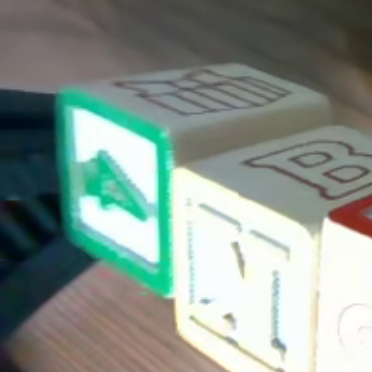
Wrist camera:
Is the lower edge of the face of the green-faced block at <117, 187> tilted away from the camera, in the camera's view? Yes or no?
yes

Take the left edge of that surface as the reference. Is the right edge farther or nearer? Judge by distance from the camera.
nearer

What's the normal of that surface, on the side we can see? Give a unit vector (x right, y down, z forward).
[-0.84, 0.18, -0.52]

